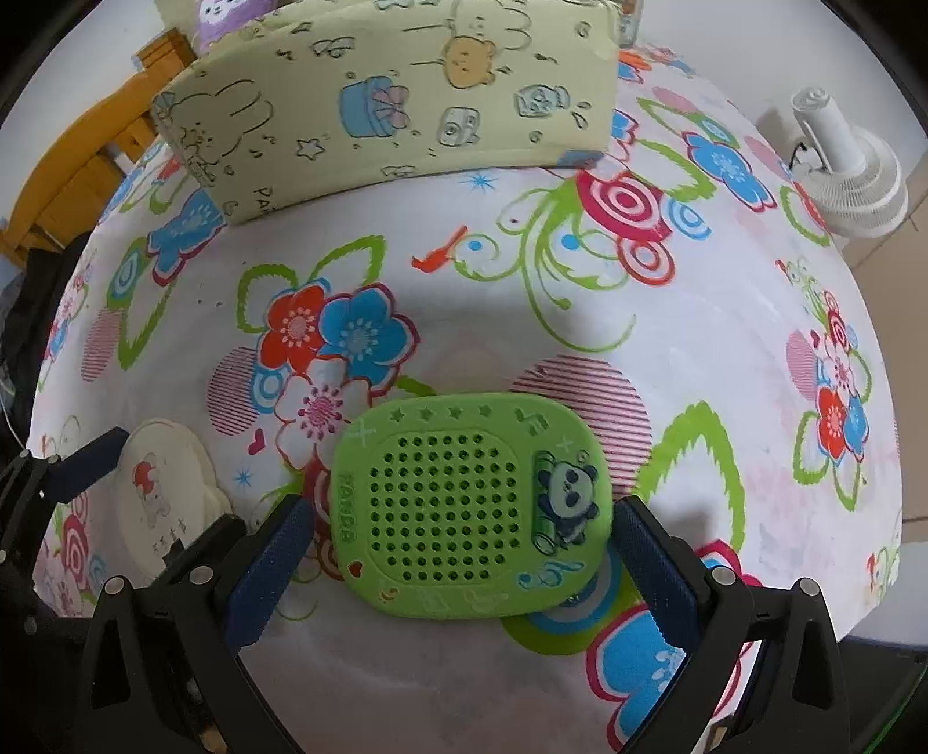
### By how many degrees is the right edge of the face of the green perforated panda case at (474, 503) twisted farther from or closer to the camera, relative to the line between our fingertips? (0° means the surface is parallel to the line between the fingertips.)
closer by 3 deg

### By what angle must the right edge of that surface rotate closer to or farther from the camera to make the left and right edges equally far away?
0 deg

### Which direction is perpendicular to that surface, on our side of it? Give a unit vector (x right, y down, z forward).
x=-0.04, y=-0.34, z=-0.94

